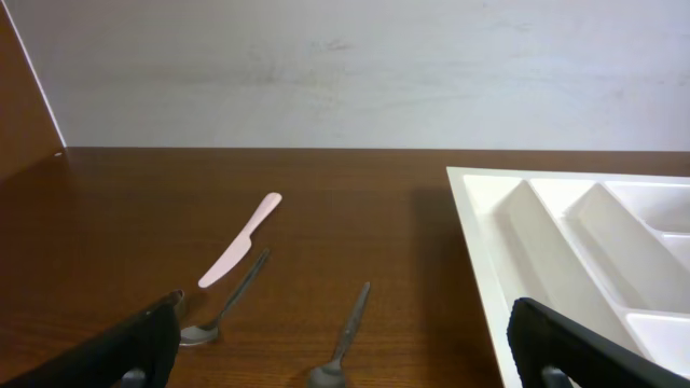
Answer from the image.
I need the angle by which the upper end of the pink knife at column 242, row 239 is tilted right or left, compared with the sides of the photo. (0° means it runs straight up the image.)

36 degrees right

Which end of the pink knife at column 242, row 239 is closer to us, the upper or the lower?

Lower

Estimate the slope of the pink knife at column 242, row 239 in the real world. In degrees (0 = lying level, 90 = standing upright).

2 degrees

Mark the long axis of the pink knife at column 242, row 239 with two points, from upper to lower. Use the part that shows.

column 276, row 192 and column 205, row 290

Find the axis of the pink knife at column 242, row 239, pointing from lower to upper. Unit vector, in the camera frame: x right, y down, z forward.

x=0.22, y=-0.52, z=0.82

